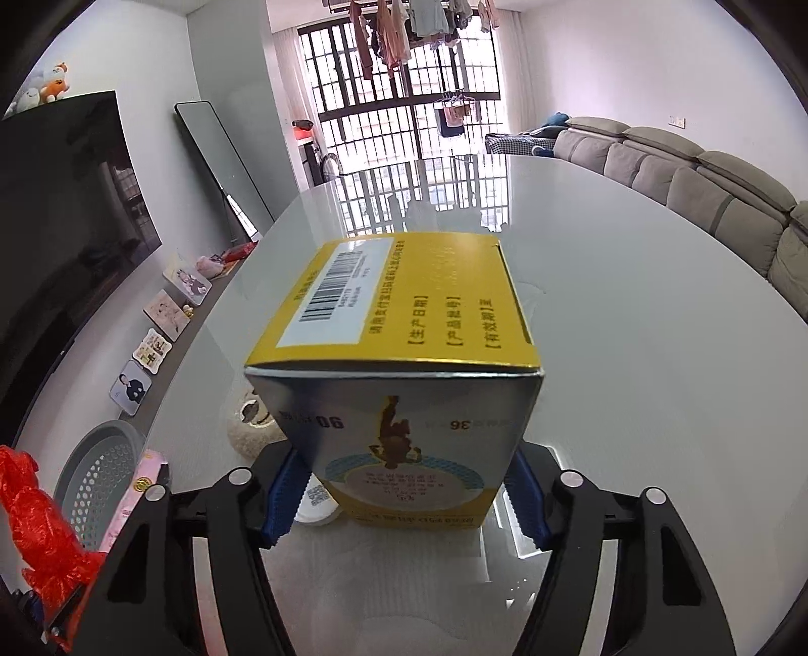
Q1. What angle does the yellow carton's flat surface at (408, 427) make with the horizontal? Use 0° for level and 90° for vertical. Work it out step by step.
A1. Normal (right, down, forward): x=-0.09, y=0.63, z=-0.77
Up: x=-0.16, y=-0.77, z=-0.62
Result: 90 deg

